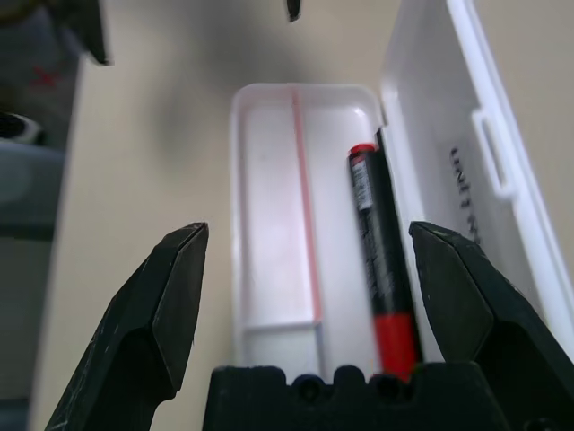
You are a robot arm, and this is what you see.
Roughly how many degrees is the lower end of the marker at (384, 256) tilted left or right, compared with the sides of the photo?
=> Right by 10 deg.
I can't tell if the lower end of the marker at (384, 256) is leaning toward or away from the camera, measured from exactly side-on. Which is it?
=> Toward.
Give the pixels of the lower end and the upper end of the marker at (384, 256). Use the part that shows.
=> (404, 380) and (364, 143)
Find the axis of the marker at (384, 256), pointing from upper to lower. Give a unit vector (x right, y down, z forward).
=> [0.08, 0.94, -0.33]
